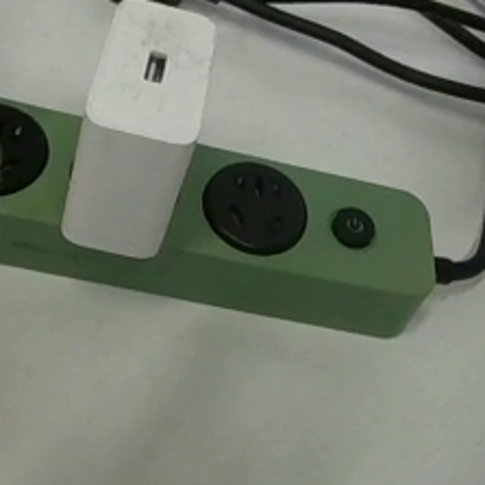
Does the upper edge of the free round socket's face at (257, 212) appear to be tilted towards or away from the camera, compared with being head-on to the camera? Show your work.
Normal (right, down, forward): [0.27, -0.54, -0.80]
Result: Away

